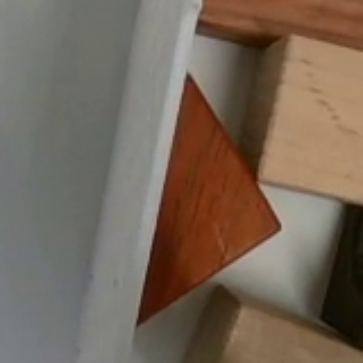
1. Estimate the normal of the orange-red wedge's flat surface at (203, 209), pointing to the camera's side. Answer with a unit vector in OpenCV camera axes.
(0.16, 0.05, -0.99)
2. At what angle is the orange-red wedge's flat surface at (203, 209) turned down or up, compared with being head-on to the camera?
5 degrees down
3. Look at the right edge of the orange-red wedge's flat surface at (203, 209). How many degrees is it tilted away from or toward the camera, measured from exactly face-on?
11 degrees away
